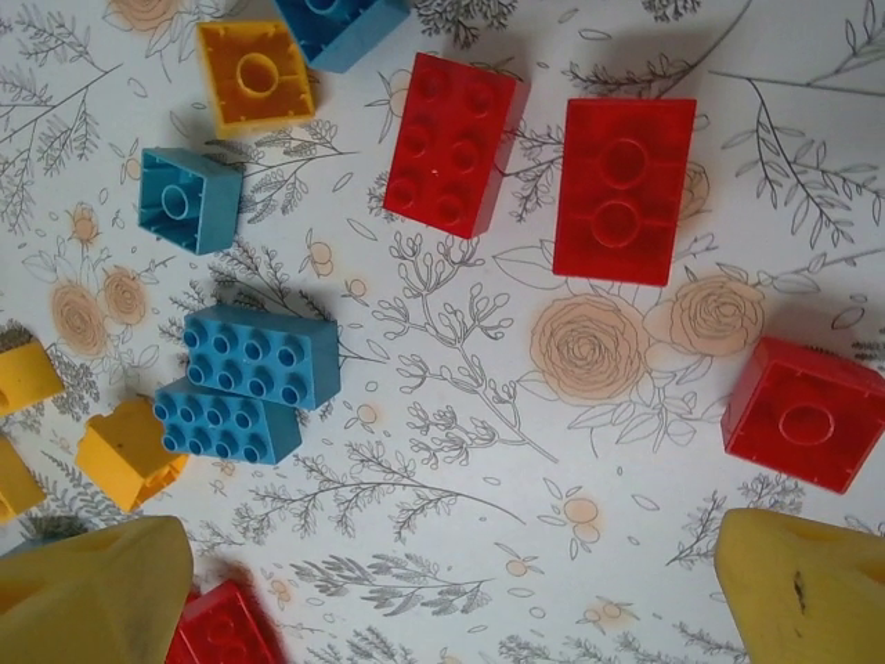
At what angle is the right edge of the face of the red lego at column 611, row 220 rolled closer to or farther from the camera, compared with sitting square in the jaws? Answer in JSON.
{"direction": "closer", "degrees": 23}
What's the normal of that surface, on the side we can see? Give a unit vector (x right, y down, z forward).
(-0.39, 0.31, -0.87)
